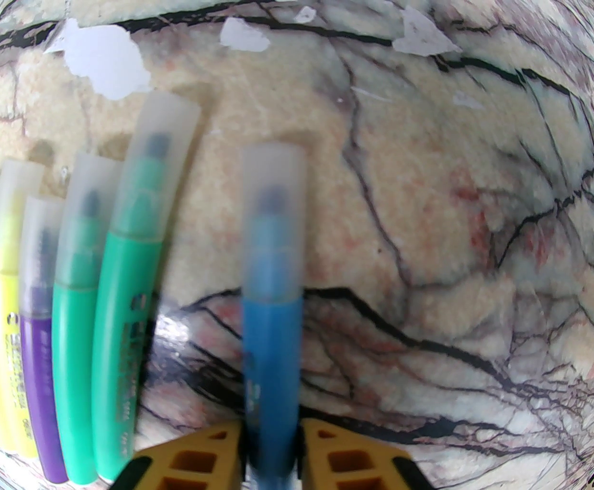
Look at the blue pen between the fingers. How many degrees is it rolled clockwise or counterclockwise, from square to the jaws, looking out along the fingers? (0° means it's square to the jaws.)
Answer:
Clockwise by 2 degrees.
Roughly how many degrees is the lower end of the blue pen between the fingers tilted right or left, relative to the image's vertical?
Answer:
Left by 1 degree.
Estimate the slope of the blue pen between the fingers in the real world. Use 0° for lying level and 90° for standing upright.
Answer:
4 degrees.
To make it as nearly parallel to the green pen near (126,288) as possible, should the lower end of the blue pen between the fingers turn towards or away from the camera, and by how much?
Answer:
Turn it away from the camera by 1 degree.
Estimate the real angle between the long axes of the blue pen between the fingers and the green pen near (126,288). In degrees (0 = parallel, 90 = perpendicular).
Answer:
15 degrees.
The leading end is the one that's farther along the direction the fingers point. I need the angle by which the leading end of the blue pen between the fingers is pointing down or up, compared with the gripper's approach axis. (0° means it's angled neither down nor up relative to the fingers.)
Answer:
Up by 67 degrees.
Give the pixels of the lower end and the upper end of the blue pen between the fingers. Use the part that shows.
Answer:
(269,489) and (275,142)
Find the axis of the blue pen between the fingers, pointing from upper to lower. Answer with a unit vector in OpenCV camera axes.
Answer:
[-0.02, 1.00, 0.06]
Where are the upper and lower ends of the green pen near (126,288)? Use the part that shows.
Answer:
(177,95) and (115,481)
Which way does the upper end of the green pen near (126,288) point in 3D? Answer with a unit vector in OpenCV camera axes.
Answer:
[0.27, -0.96, -0.06]
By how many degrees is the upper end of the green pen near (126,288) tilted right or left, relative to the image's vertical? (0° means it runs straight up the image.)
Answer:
Right by 9 degrees.
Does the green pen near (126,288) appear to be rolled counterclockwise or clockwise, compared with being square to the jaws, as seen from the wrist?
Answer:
Clockwise.
